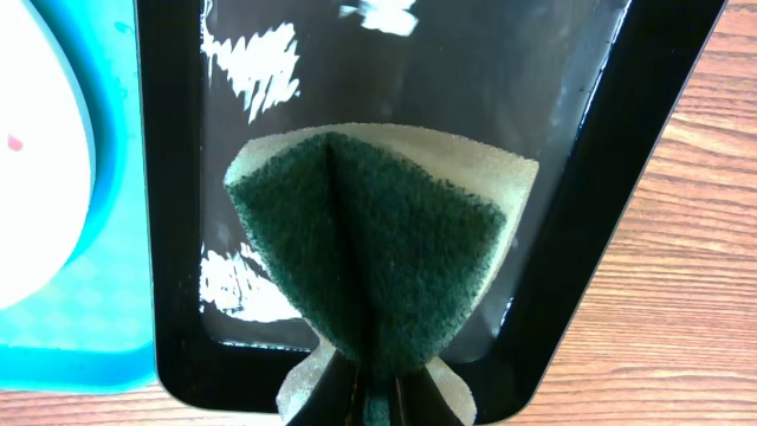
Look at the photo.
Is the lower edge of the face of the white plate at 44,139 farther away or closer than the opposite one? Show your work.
Normal (right, down, forward): [0.09, 0.41, -0.91]
Result: Farther away.
